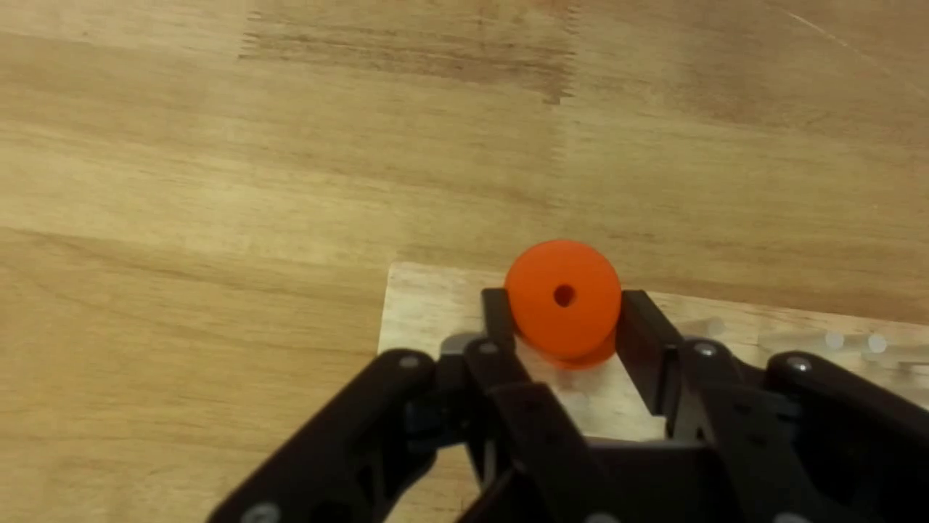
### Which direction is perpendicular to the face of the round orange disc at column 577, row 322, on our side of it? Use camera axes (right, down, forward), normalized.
(-0.06, -0.17, -0.98)

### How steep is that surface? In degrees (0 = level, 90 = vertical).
8 degrees

